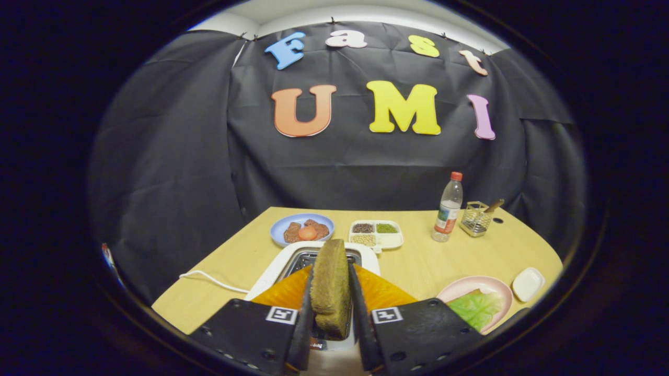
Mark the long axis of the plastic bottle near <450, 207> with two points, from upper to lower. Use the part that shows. <456, 171> and <438, 241>
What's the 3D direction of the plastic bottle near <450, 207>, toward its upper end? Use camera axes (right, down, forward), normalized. (0.07, -0.98, -0.19)
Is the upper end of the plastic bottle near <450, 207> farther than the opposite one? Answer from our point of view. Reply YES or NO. NO
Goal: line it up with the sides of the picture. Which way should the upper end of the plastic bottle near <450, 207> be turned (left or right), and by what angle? Turn it left by 15°
